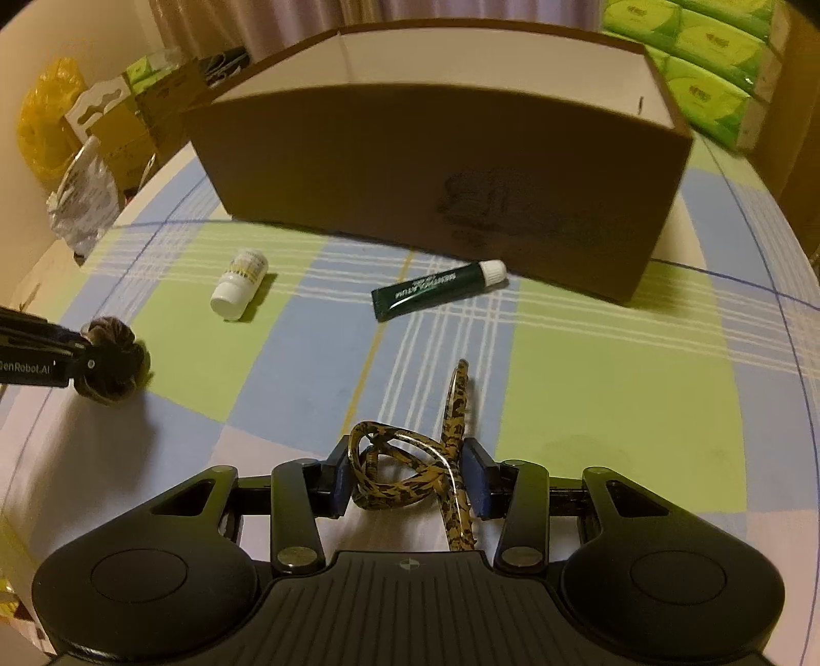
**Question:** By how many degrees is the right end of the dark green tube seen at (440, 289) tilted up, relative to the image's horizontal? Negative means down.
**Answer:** 16

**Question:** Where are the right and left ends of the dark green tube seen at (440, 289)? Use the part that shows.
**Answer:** (507, 270) and (373, 309)

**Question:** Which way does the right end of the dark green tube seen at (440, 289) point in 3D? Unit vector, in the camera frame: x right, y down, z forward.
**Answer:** (0.96, -0.29, -0.02)

